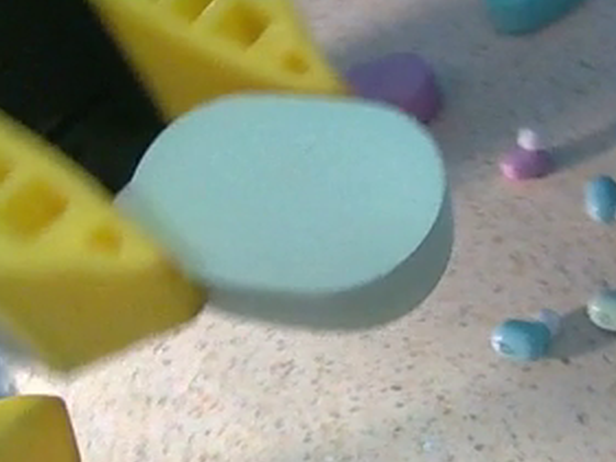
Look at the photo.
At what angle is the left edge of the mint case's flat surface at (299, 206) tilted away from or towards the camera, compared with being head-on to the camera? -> Away from the camera by 11 deg.
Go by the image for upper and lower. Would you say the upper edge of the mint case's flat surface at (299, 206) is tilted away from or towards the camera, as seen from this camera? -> Away from the camera.
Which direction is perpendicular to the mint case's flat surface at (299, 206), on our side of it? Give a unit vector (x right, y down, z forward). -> (-0.16, -0.45, -0.88)
